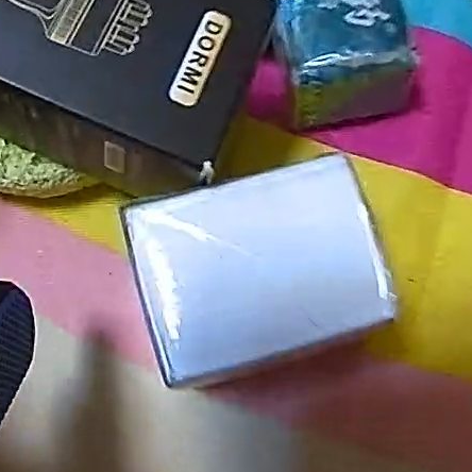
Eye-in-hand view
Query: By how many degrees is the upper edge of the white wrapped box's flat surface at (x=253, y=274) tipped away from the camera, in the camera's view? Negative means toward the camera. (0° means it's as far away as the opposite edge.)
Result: 9
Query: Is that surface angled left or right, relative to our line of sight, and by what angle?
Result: 0 degrees
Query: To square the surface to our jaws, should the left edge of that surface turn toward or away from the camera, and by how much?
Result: 0 degrees
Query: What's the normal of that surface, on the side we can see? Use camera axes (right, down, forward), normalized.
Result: [-0.03, -0.21, -0.98]
